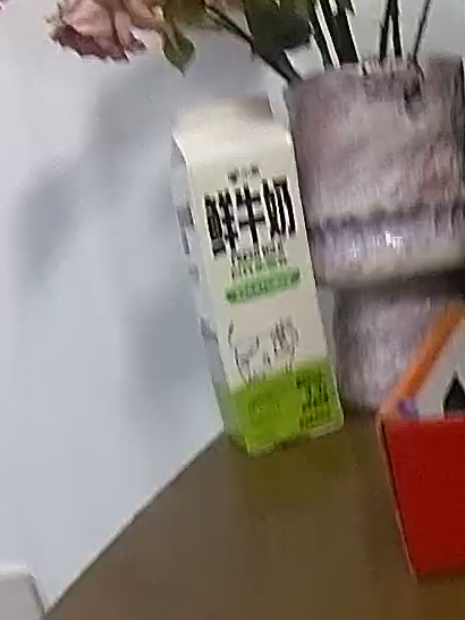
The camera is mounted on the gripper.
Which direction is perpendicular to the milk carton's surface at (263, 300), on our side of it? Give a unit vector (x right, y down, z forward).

[0.21, 0.07, -0.97]

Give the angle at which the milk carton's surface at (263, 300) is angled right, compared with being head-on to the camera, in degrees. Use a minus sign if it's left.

14

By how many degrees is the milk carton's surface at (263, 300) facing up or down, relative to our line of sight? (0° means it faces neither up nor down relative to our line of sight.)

down by 4°

